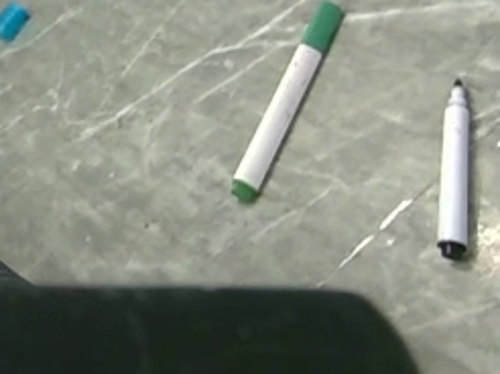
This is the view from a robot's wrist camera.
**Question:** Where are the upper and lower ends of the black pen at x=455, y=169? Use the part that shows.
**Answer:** x=458, y=80 and x=451, y=259

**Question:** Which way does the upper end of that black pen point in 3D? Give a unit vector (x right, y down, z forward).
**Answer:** (0.17, -0.87, 0.47)

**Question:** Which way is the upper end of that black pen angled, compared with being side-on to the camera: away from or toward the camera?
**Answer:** away from the camera

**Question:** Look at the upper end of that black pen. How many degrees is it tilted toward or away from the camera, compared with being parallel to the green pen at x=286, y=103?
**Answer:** 9 deg away from the camera

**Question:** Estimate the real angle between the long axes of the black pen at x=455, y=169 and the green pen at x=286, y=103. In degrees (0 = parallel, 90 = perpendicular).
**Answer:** 17 deg

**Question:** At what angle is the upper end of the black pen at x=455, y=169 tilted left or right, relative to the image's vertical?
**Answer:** 2 deg right

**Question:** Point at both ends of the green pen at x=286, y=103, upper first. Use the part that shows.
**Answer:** x=334, y=3 and x=240, y=200

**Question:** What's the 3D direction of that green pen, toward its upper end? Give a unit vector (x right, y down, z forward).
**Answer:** (0.41, -0.87, 0.27)

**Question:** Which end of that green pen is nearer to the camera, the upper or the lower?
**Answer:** the lower end

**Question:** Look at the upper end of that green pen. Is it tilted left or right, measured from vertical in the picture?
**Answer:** right

